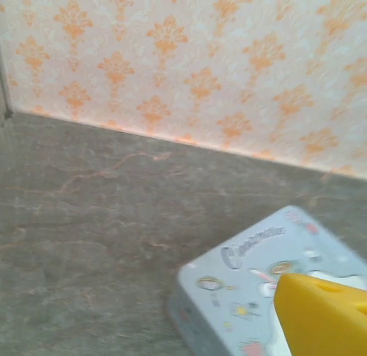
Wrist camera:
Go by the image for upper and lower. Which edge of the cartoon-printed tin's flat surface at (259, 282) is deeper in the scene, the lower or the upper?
upper

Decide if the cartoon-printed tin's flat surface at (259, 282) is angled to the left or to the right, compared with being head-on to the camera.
right

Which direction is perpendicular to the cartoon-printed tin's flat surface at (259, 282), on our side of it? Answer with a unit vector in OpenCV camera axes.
[0.23, -0.70, -0.68]

